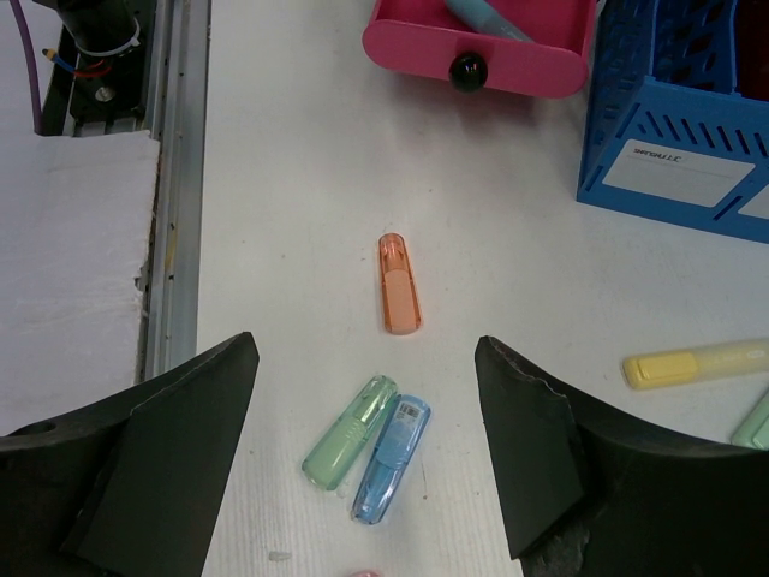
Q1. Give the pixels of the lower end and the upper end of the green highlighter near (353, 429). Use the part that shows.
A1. (314, 484) and (389, 378)

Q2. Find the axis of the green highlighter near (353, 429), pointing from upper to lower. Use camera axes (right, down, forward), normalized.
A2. x=-0.56, y=0.71, z=-0.42

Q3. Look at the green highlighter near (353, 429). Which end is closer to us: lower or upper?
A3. the lower end

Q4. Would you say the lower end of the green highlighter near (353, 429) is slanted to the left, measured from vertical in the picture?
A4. yes

